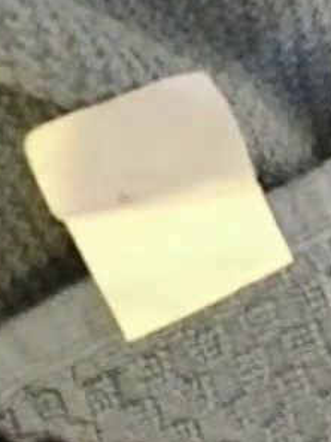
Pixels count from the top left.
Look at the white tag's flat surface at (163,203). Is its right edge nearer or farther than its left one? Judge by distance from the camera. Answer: Farther
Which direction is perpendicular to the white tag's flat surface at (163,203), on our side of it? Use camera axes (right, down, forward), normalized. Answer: (0.45, 0.12, -0.89)
